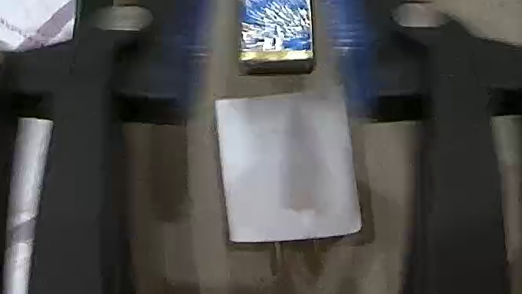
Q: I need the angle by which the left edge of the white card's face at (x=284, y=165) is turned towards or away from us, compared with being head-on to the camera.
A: 6° away
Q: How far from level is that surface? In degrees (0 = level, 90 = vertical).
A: 3°
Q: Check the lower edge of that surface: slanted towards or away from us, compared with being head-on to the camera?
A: away
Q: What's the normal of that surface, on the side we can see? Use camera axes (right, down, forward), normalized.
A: (-0.15, 0.14, -0.98)
